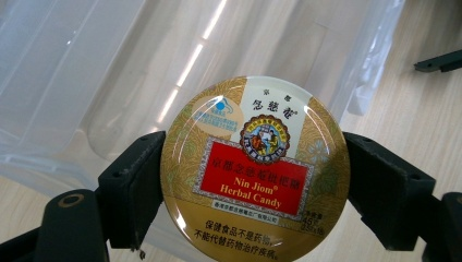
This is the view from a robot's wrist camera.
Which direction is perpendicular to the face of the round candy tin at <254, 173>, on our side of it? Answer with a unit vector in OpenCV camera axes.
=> x=0.02, y=-0.03, z=-1.00
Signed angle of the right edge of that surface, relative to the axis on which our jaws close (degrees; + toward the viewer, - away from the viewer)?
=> -1
